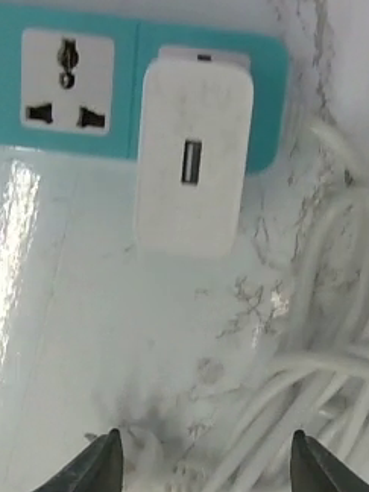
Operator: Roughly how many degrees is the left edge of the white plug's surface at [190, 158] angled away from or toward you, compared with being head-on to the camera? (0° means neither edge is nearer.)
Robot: Away by 1 degree.
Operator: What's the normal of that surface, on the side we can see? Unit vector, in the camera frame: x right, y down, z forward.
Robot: x=-0.02, y=0.12, z=-0.99
